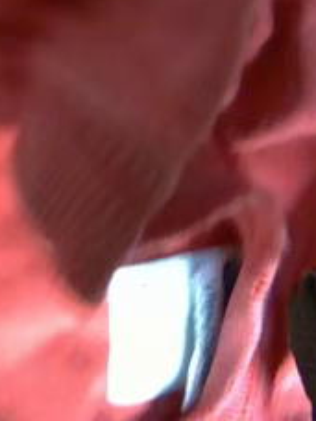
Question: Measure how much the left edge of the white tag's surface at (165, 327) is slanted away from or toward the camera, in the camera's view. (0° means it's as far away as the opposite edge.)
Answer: 6 degrees toward

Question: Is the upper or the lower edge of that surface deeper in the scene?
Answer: lower

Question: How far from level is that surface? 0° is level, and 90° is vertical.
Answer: 10 degrees

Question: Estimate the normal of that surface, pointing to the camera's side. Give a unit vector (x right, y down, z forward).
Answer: [0.08, 0.46, -0.88]

